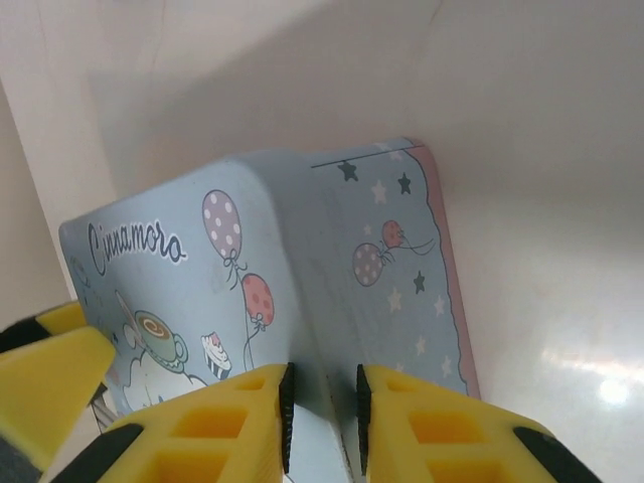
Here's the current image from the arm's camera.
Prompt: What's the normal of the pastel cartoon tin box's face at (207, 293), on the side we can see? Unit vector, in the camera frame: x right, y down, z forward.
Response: x=-0.66, y=0.26, z=-0.71

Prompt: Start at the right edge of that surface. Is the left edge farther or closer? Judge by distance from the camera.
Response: farther

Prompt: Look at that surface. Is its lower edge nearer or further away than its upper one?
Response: further away

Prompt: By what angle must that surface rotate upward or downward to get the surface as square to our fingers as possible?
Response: turn it down by 6 degrees

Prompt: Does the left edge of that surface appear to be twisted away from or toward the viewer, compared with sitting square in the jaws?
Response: away

